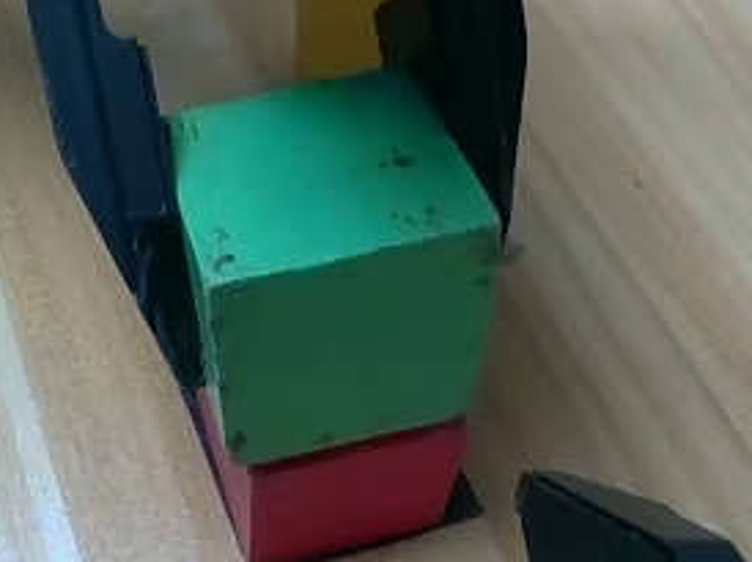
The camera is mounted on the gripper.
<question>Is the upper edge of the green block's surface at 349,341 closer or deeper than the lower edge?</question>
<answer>closer</answer>
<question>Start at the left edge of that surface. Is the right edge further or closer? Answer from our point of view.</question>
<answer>further</answer>
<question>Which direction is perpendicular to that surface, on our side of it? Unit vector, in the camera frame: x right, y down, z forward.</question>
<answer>[0.29, 0.66, -0.69]</answer>
